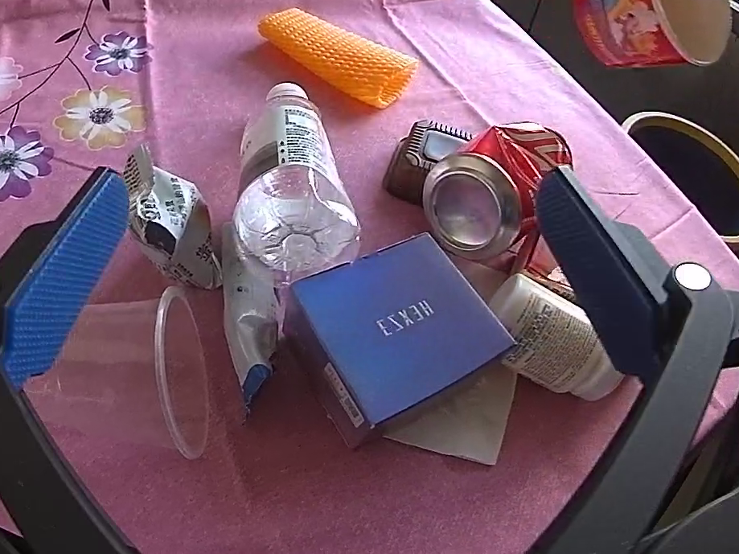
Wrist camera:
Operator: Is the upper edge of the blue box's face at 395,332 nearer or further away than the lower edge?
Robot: Further away.
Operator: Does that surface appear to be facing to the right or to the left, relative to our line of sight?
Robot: To the right.
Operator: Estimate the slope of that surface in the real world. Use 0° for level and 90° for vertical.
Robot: 1°.
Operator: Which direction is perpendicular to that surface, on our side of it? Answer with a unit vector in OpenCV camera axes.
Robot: x=0.18, y=-0.52, z=-0.83
